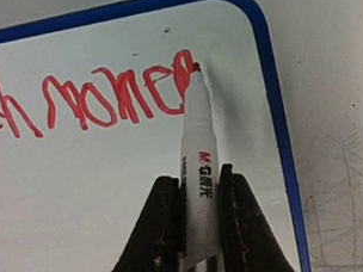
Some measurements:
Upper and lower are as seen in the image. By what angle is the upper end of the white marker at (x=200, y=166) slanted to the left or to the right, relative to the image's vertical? Left by 1°
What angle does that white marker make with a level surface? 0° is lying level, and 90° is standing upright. 30°
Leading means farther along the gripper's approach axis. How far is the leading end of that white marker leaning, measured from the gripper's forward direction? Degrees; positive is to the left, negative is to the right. 0
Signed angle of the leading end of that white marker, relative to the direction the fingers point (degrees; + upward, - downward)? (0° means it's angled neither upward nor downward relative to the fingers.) -10
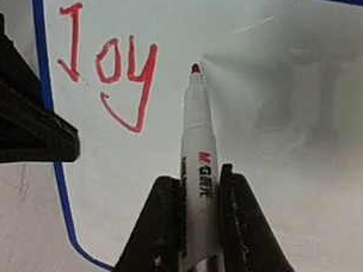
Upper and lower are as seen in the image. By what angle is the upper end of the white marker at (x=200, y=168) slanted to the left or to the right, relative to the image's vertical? Left by 2°
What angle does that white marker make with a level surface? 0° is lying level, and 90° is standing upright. 28°
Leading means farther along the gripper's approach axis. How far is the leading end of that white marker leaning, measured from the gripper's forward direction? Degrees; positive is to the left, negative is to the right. 1
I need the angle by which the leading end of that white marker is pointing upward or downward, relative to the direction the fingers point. Down by 4°
